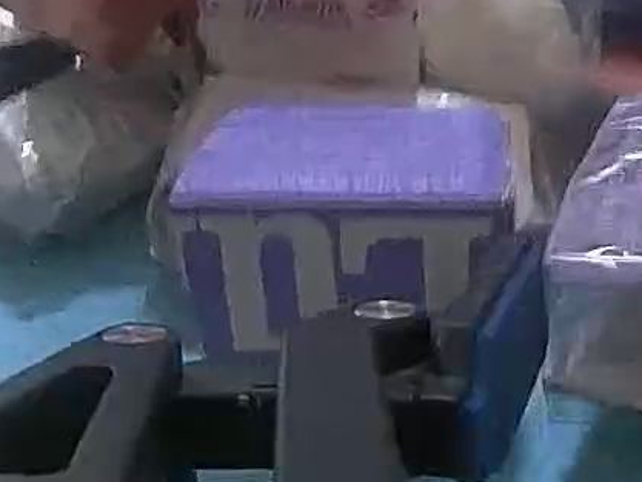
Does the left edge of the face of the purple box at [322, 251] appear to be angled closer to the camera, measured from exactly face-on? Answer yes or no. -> no
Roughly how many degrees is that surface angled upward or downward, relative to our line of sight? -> 22° down
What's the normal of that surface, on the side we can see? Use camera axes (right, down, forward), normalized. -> x=-0.18, y=0.36, z=-0.92
